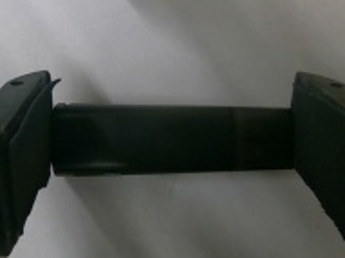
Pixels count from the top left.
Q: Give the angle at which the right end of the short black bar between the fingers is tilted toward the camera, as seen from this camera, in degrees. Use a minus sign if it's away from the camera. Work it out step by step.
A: Ends: right 293,140; left 50,140
Axis, left to right (right, down, forward): [1.00, 0.00, 0.10]
Result: -6
